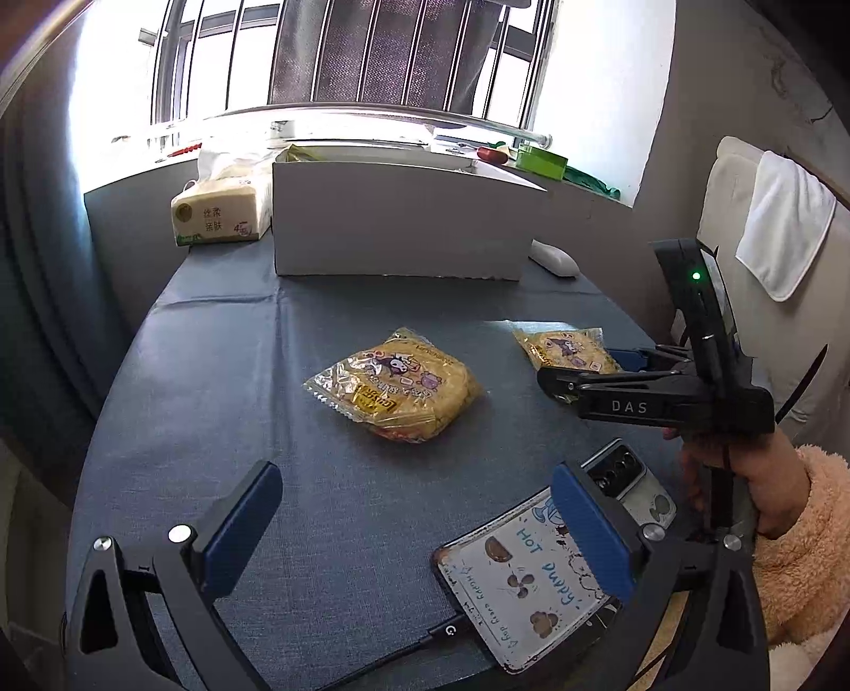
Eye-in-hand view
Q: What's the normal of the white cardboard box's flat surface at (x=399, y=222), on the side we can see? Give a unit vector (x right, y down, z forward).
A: x=0.23, y=0.65, z=-0.73
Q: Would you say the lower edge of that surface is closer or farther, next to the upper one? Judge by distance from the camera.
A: farther
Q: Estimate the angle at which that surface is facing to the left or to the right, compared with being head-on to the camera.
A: right by 11 degrees
